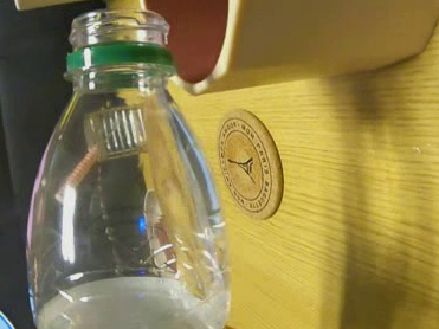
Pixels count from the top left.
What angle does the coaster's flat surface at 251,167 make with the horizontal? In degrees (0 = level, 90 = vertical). 3°
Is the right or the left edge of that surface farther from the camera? The left edge
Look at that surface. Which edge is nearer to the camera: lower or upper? The upper edge
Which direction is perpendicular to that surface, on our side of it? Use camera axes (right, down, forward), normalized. (-0.90, 0.21, -0.39)
